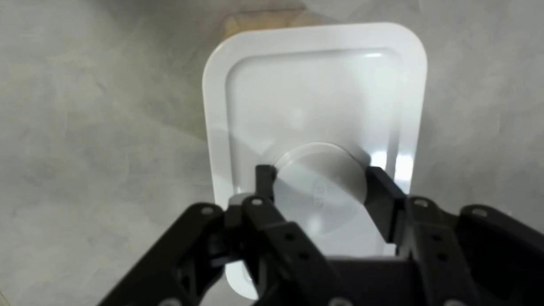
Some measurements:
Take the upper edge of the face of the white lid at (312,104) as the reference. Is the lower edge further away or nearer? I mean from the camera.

further away

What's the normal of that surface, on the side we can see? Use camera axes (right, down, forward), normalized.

[0.07, 0.38, -0.92]

